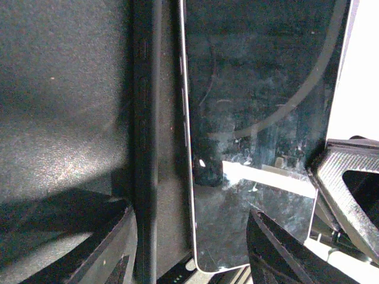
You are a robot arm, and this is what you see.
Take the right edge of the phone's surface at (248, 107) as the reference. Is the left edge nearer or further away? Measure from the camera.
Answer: nearer
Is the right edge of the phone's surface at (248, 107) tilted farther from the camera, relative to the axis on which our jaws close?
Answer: yes
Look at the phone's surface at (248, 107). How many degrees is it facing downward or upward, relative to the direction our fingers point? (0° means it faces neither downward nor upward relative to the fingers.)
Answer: 8 degrees up
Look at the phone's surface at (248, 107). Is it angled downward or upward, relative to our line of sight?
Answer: down
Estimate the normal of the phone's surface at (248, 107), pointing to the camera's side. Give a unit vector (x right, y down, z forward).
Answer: (0.30, 0.28, -0.91)
